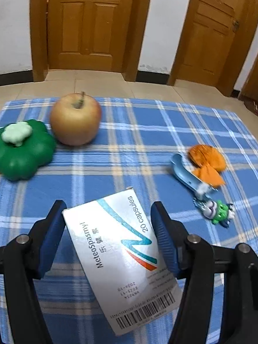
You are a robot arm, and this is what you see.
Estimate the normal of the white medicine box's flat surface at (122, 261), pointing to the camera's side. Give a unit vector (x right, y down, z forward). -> [0.18, -0.45, -0.87]
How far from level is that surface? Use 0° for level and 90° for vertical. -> 10°.
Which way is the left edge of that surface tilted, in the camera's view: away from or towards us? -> Towards.
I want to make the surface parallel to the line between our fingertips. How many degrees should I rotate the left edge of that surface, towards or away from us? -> Turn it 5° away from us.
